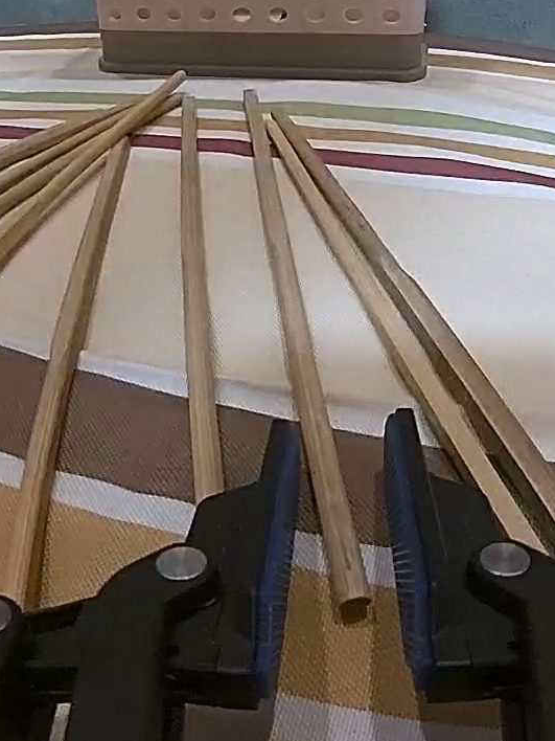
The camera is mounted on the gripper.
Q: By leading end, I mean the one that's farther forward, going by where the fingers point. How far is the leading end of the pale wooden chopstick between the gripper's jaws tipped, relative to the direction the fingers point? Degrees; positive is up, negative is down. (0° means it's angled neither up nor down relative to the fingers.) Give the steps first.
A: Ends: upper 250,91; lower 357,616
Axis, lower to upper (right, down, forward): (-0.11, -0.70, 0.71)
Fingers: (0.09, -0.39, 0.92)
Result: 22
